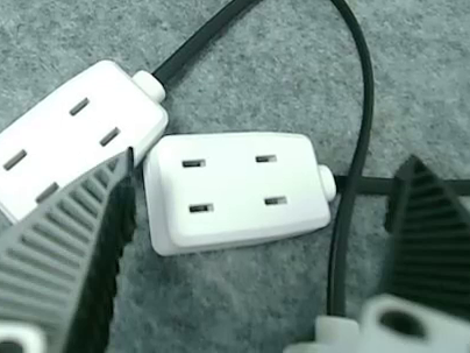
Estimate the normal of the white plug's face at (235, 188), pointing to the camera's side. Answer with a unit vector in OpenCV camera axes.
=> [0.41, -0.22, -0.89]
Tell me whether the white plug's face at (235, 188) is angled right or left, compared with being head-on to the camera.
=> Right
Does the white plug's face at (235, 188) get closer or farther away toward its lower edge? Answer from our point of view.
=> Closer
